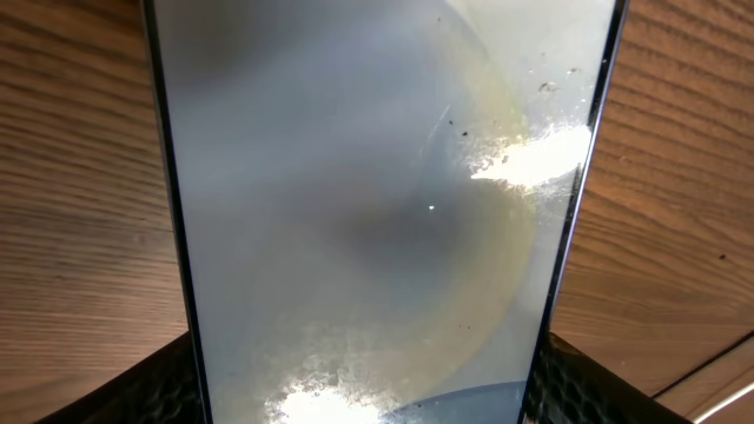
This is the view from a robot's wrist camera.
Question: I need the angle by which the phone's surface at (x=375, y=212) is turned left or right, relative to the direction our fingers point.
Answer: 6 degrees right

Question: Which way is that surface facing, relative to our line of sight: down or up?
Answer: down

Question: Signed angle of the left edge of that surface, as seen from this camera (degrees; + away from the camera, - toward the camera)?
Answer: -6

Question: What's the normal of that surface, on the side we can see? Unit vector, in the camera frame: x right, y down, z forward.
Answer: (0.10, 0.32, -0.94)

